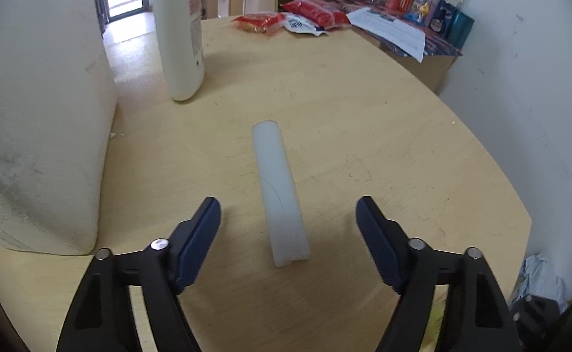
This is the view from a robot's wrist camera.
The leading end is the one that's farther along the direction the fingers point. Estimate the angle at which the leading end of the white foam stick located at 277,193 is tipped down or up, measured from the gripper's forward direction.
36 deg up
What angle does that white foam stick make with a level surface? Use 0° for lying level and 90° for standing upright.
0 deg
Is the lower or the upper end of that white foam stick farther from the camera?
upper
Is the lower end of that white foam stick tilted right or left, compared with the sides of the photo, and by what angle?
13 deg right
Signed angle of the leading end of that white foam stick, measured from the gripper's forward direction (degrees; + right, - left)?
-16
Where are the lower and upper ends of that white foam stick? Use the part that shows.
295,264 and 262,121
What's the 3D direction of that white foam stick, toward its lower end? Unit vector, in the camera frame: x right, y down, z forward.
[0.22, 0.85, -0.47]
